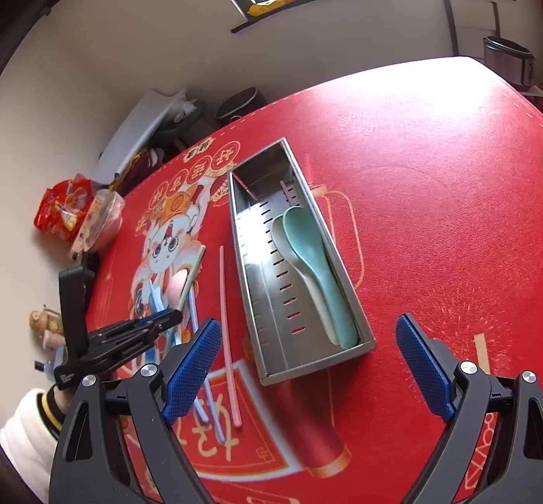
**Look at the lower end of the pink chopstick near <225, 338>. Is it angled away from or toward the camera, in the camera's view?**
Toward the camera

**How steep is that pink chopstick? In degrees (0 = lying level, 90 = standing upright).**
1°

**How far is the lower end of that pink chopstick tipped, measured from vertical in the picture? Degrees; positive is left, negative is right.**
-5

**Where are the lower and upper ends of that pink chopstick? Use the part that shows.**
<238, 428> and <221, 245>

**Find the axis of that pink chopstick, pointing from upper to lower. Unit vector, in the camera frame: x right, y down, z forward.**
x=0.12, y=0.82, z=-0.56

